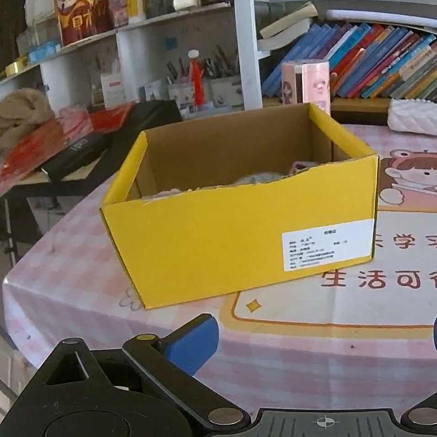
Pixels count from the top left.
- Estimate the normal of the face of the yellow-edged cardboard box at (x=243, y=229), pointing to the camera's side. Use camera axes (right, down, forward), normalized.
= x=0.05, y=0.52, z=-0.85
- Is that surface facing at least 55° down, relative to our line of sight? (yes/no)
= No.
